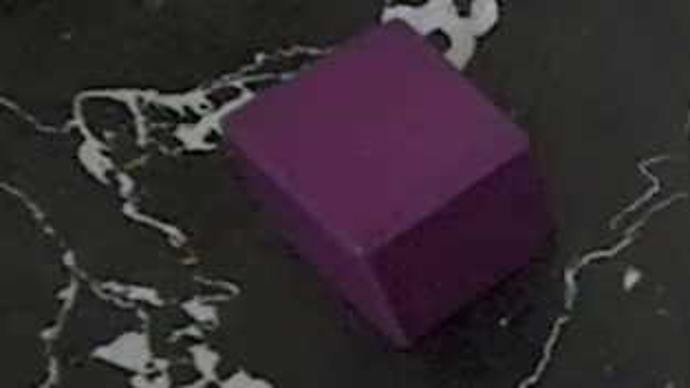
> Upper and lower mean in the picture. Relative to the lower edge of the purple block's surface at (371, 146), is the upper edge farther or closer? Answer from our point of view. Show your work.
Normal (right, down, forward): x=-0.22, y=-0.52, z=-0.83
Result: farther
